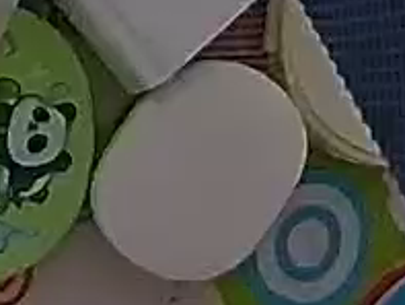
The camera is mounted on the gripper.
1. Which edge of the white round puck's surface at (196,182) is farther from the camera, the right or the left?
the right edge
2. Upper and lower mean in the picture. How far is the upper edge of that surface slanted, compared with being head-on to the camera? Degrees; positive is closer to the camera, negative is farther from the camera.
3
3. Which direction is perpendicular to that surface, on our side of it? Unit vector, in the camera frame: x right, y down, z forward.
[0.33, 0.02, -0.94]
